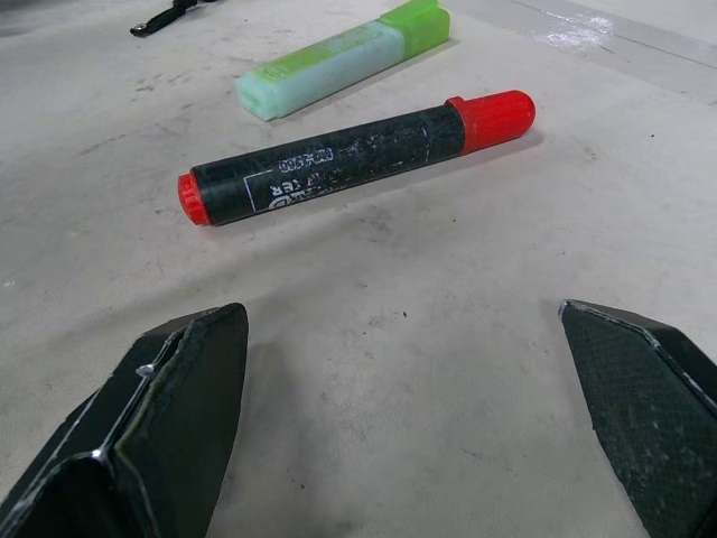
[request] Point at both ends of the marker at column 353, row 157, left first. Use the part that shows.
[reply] column 181, row 205 and column 534, row 107
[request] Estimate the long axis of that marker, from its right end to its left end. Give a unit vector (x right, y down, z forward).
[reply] [-0.91, 0.32, -0.25]
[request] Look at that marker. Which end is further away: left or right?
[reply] right
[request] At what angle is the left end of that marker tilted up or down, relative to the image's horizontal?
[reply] down by 15 deg
